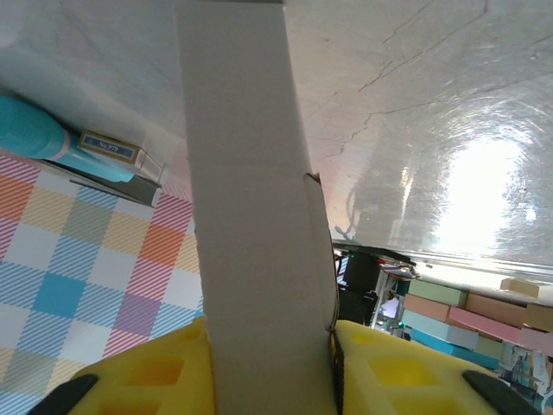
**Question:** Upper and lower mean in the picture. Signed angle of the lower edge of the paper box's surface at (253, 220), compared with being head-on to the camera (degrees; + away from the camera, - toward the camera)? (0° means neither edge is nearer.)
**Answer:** -3

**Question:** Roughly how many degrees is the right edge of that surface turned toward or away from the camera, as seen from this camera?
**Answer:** Away by 5 deg

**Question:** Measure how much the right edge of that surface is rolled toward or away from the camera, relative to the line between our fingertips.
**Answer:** Away by 9 deg

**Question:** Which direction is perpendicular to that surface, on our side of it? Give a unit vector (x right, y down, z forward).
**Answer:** [0.15, -0.09, -0.98]

